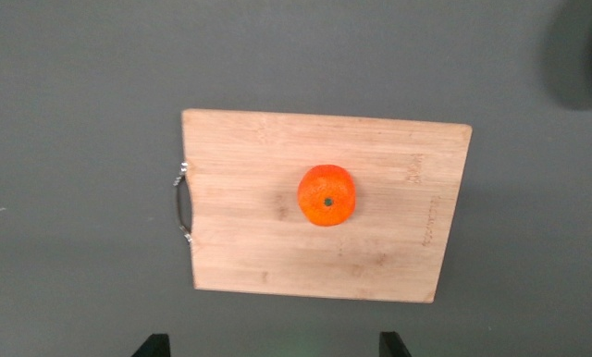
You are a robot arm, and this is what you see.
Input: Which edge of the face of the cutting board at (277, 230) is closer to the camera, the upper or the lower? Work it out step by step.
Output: Normal (right, down, forward): x=-0.05, y=0.27, z=-0.96
Result: upper
